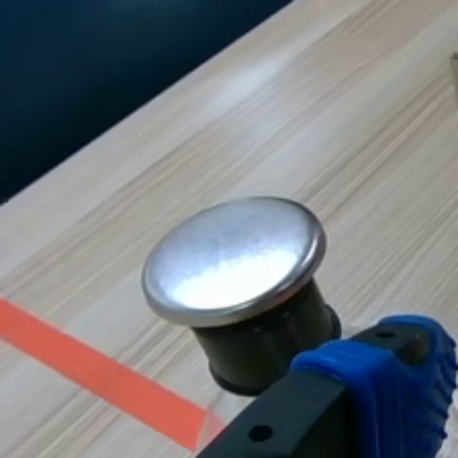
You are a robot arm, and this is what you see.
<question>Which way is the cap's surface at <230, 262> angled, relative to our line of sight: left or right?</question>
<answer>left</answer>
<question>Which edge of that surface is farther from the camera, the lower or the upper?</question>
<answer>upper</answer>
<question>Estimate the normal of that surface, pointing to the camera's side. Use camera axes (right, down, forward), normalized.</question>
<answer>[-0.35, -0.74, -0.58]</answer>
